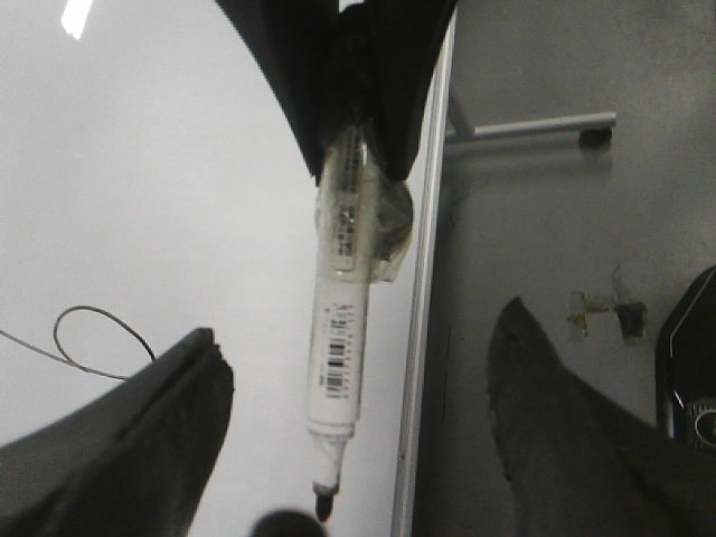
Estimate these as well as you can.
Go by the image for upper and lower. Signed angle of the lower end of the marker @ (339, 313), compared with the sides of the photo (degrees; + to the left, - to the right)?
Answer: 4
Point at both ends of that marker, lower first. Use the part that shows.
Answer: (324, 520) and (353, 125)
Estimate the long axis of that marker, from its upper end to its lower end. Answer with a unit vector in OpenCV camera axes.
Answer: [-0.07, 0.99, -0.10]
